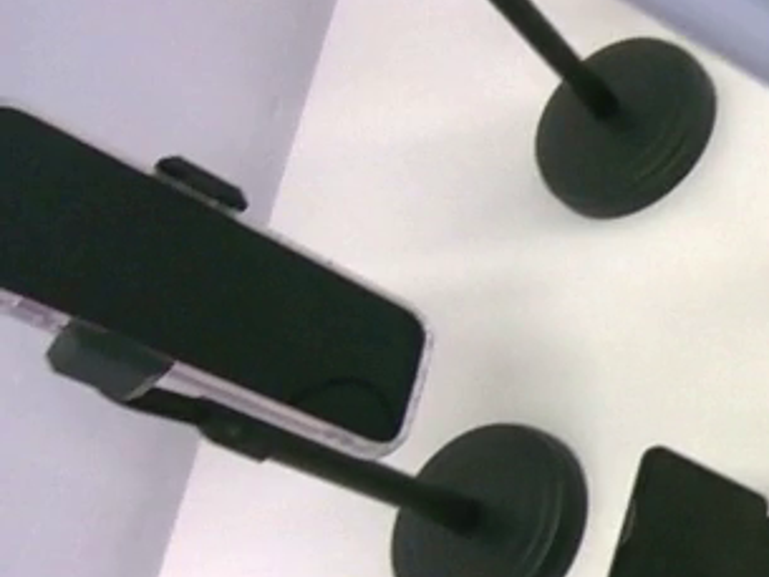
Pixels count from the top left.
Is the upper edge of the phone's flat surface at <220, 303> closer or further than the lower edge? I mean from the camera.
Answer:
further
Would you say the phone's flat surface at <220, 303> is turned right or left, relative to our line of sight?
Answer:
right
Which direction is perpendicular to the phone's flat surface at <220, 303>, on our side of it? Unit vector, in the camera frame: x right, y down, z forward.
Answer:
[0.47, -0.44, -0.77]
